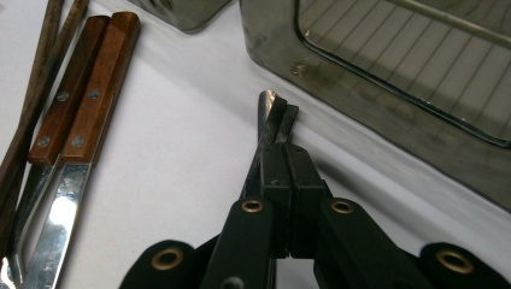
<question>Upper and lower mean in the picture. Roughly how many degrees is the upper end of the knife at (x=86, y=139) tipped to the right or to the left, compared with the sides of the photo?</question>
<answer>19 degrees right</answer>
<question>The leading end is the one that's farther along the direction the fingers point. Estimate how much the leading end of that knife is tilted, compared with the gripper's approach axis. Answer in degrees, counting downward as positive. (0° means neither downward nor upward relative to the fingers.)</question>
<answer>-52</answer>
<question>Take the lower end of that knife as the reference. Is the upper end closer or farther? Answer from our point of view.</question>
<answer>farther</answer>
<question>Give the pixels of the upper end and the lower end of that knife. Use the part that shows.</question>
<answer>(x=130, y=11) and (x=35, y=288)</answer>
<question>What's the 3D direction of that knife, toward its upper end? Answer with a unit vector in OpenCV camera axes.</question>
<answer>(0.10, -0.94, 0.34)</answer>
